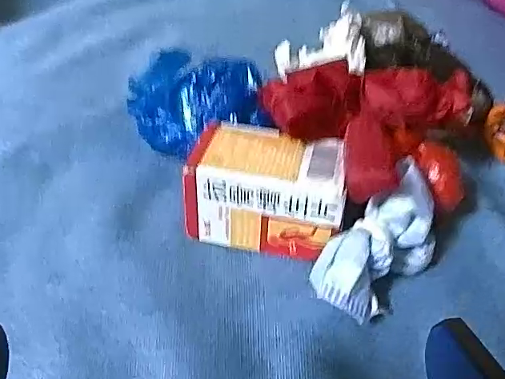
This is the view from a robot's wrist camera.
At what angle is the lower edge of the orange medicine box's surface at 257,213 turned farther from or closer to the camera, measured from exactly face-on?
38° farther.
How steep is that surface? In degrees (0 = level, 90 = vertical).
80°.
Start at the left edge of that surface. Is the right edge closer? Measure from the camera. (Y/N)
Y
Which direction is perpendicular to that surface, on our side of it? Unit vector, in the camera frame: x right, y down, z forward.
(-0.25, 0.56, -0.79)
